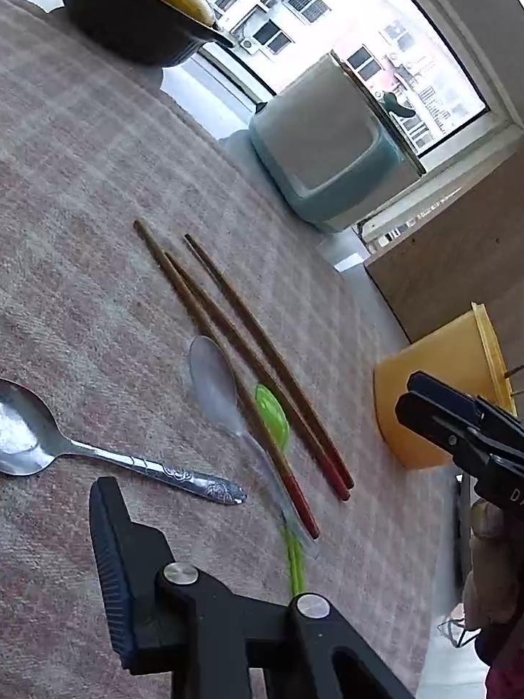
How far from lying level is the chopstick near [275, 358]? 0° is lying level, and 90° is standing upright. 1 degree
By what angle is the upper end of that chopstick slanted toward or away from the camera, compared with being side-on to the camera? toward by 20 degrees
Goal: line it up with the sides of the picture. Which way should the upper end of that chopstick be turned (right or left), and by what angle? turn it right by 33 degrees
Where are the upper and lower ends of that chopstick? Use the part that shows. [185, 234] and [350, 489]
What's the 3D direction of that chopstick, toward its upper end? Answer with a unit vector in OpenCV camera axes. x=-0.55, y=-0.79, z=-0.27
